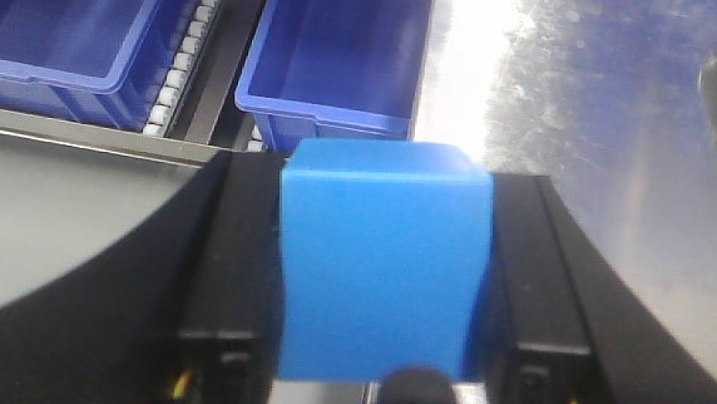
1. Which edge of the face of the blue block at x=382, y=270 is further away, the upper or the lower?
the lower edge
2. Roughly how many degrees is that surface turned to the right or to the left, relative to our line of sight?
3 degrees to the right
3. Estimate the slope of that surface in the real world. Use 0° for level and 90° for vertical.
57 degrees
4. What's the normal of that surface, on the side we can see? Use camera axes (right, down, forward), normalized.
(0.01, 0.47, -0.88)
